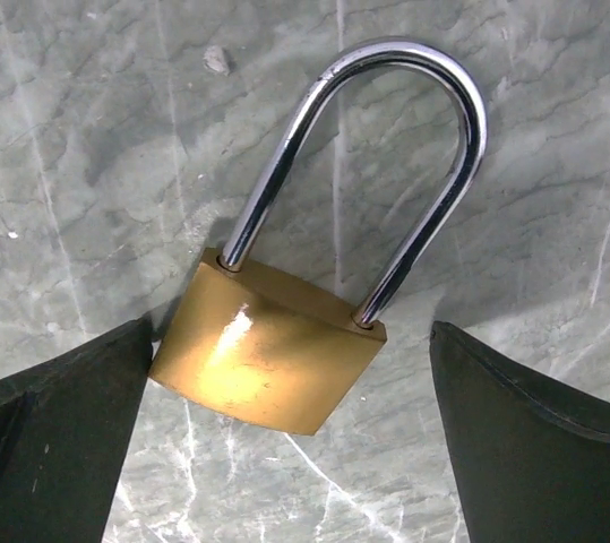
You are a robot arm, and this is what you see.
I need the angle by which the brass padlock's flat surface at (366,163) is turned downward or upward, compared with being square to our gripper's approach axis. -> 18° up
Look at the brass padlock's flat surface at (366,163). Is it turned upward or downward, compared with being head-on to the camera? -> down
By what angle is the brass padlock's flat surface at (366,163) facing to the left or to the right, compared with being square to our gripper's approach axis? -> 1° right
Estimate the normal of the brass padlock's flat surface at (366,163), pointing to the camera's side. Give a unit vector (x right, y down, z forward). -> (0.00, 0.54, -0.84)
